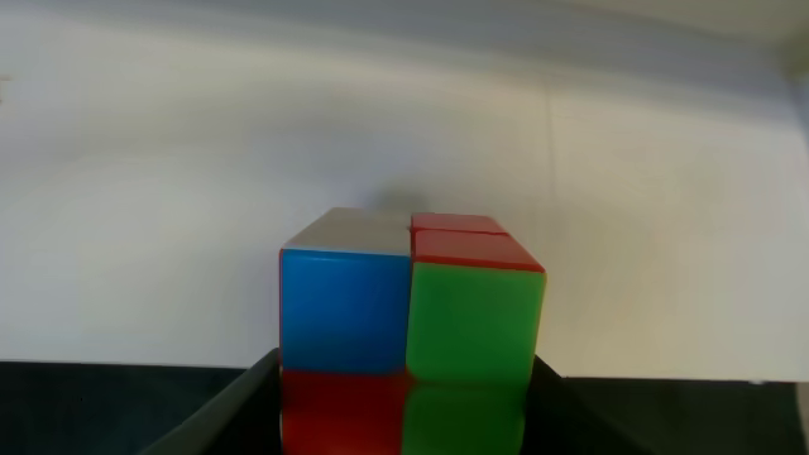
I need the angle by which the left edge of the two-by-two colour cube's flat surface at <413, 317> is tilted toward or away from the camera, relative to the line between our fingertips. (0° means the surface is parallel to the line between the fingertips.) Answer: Away from the camera by 1°
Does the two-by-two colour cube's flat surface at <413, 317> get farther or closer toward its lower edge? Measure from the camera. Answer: Farther
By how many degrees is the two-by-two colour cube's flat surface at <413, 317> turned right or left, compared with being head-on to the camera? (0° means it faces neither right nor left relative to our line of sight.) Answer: 0°
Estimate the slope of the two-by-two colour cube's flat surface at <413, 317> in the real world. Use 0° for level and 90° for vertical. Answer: 29°
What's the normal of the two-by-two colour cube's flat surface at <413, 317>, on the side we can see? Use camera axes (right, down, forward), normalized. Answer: x=-0.03, y=0.16, z=-0.99
